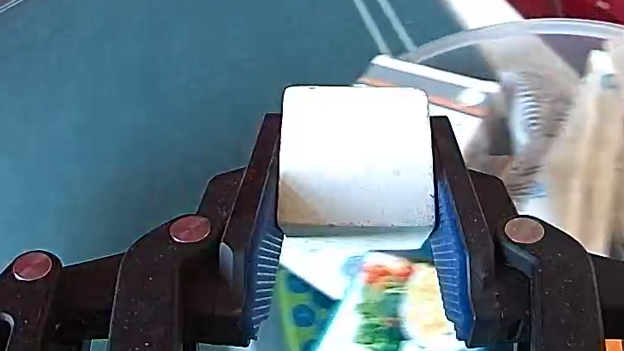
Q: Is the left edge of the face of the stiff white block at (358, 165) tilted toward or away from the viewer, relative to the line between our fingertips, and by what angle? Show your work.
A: Normal (right, down, forward): [-0.11, -0.30, -0.95]
Line between the fingertips: [1.00, 0.01, -0.07]
Result: 3 deg away
